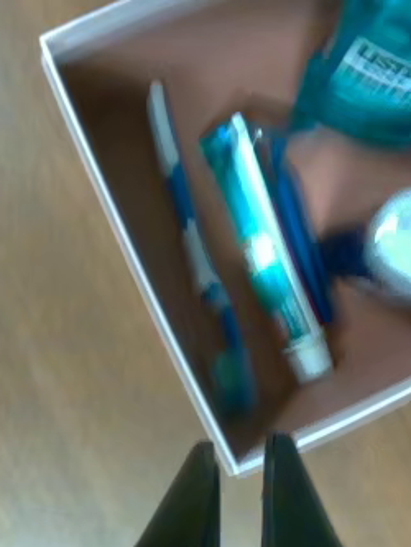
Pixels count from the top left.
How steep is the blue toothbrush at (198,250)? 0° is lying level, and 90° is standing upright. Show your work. Ends: upper (145,84); lower (249,410)
Axis, lower to upper (right, down, forward): (-0.30, -0.95, 0.01)
Up: (0.05, -0.04, -1.00)
Result: 0 degrees
